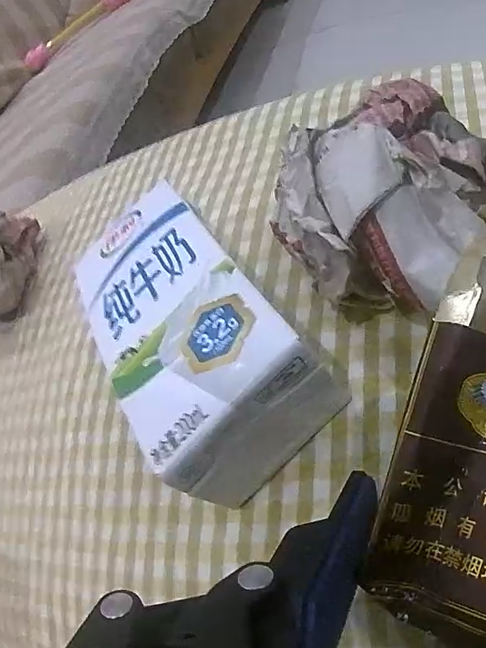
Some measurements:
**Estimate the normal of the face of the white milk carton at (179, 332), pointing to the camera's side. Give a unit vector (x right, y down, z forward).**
x=-0.50, y=-0.49, z=-0.72

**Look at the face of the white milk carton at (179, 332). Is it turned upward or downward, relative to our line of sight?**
upward

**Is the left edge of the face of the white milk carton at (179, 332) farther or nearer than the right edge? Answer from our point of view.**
farther

